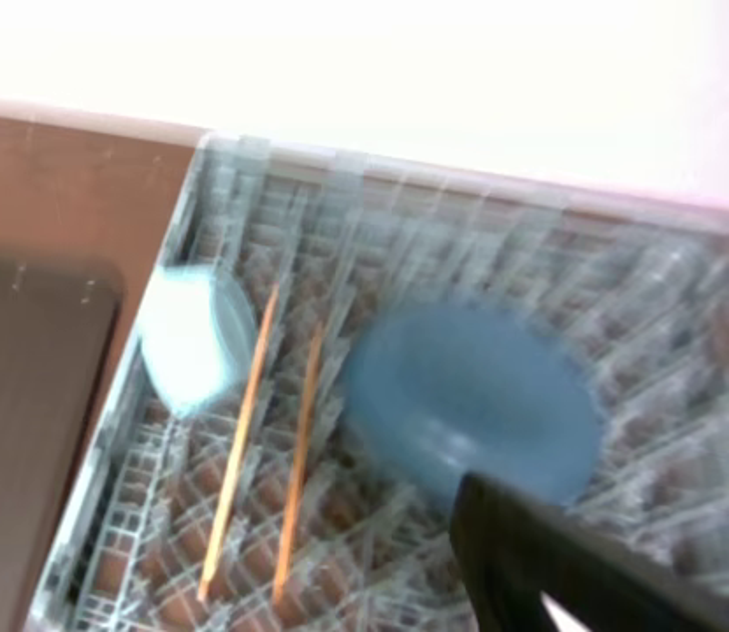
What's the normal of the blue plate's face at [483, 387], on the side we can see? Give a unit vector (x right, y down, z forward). (0.27, -0.60, -0.75)
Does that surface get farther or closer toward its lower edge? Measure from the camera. Closer.
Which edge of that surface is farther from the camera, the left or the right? Right.
